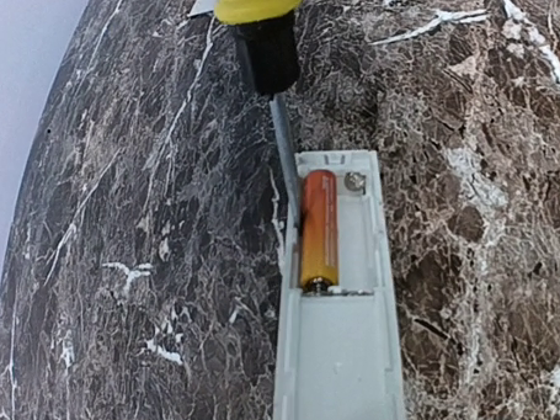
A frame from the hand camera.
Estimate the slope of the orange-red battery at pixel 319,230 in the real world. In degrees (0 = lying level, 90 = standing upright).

19 degrees

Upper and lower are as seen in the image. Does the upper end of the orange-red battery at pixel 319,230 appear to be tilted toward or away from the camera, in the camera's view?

Away from the camera

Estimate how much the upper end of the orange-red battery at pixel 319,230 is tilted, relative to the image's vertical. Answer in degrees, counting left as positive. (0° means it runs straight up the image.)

1

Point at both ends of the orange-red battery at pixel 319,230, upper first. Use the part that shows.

318,170 and 320,291

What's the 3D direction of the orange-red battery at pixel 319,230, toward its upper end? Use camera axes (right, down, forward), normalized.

[0.05, -0.74, 0.67]

